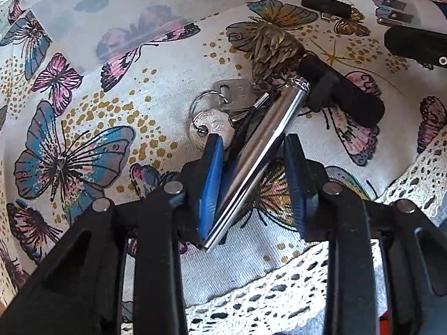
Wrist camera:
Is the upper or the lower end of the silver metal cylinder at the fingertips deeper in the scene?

the upper end

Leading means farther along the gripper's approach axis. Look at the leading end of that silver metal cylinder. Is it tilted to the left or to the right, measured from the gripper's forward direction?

to the right

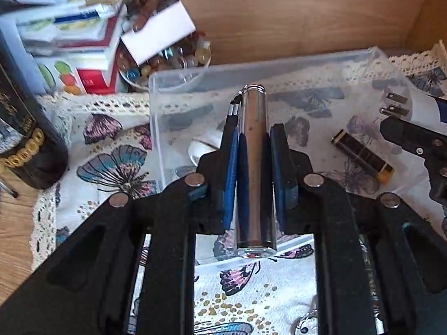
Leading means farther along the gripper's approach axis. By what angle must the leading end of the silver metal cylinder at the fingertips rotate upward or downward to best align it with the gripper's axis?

turn it 17 deg downward

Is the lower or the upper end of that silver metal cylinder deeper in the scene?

the upper end

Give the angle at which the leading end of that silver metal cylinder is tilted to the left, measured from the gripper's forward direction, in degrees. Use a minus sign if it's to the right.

1

